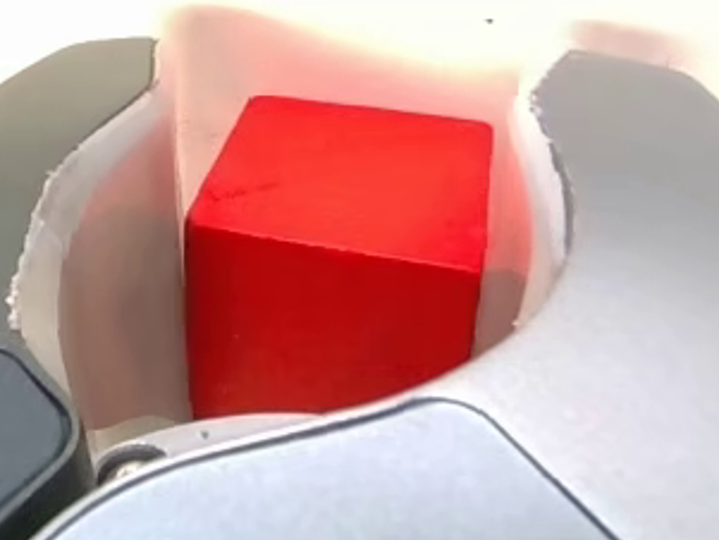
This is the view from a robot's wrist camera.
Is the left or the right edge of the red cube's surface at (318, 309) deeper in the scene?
Left
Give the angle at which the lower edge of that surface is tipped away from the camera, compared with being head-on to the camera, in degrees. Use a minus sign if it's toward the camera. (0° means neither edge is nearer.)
33
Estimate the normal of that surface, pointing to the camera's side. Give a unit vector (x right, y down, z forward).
[-0.19, 0.49, -0.85]
